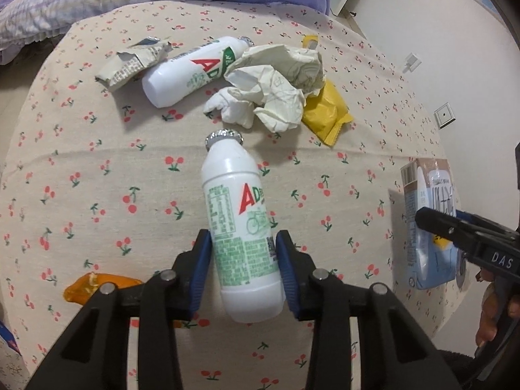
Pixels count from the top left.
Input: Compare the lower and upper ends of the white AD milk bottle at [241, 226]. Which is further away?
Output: upper
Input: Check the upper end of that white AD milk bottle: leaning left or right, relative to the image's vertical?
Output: left
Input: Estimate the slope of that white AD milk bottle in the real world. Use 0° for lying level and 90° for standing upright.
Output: 0 degrees
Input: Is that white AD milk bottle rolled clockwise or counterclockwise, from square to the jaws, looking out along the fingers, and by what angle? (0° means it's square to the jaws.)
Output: 12 degrees counterclockwise
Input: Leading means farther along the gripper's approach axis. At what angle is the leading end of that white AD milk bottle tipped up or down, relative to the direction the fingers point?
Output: 56 degrees up
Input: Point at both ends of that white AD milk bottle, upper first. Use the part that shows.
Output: [224, 128] and [258, 322]
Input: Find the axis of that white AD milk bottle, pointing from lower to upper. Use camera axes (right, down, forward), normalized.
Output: x=-0.19, y=-0.95, z=0.25
